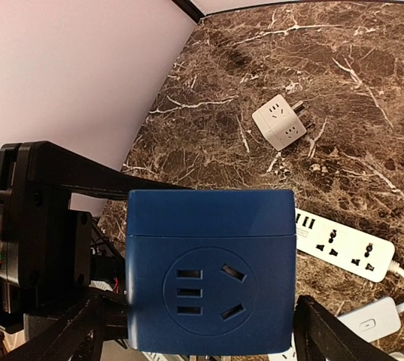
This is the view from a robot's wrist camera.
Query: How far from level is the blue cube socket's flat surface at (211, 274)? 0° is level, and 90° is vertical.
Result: 36 degrees
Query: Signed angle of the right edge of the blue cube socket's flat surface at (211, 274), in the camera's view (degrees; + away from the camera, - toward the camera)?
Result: -2
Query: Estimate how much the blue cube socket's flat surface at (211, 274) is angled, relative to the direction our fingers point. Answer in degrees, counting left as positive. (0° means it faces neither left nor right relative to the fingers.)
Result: 6
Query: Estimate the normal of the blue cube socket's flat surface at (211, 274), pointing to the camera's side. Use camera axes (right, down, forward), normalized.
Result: (-0.08, -0.15, -0.98)
